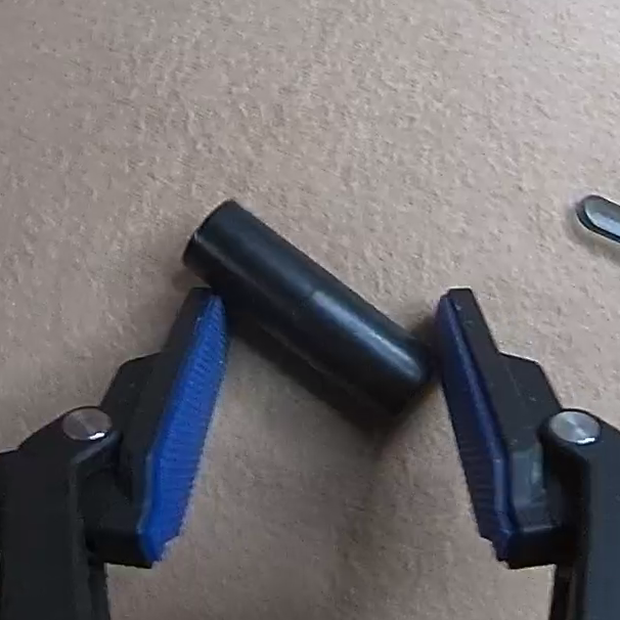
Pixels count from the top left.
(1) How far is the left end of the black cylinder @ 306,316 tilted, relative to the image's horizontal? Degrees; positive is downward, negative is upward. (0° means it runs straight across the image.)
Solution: -38
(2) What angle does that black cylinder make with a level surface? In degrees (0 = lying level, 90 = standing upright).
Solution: 2°
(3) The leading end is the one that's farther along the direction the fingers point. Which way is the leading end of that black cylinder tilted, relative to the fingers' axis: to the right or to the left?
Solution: To the left
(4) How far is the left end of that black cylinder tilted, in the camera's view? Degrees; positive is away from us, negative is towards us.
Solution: 1
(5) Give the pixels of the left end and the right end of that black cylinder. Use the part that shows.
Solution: 197,226 and 418,401
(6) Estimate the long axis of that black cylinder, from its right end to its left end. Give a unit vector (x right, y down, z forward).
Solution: (-0.78, -0.63, 0.01)
